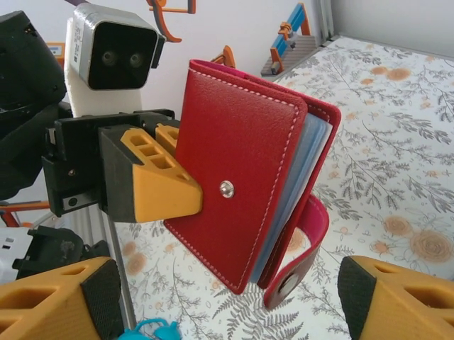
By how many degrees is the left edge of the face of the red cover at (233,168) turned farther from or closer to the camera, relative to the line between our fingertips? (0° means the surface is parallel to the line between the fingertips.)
farther from the camera by 41°

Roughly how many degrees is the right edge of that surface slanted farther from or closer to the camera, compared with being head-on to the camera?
closer to the camera by 41°

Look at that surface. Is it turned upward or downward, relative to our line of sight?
downward

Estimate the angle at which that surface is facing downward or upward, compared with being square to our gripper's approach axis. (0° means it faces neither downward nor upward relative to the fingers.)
upward by 11°

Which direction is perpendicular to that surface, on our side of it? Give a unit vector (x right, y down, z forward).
(-0.66, 0.20, -0.72)

